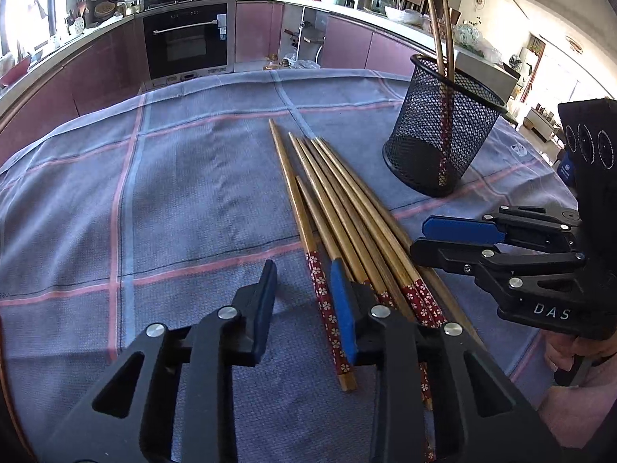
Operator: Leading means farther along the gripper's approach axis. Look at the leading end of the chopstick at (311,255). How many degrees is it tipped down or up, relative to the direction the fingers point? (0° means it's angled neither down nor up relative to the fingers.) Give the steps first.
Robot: Ends: upper (273,118); lower (349,390)
Axis, lower to upper (right, down, forward): x=-0.24, y=-0.82, z=0.51
Fingers: x=-0.03, y=-0.37, z=0.93
Result: 36 degrees up
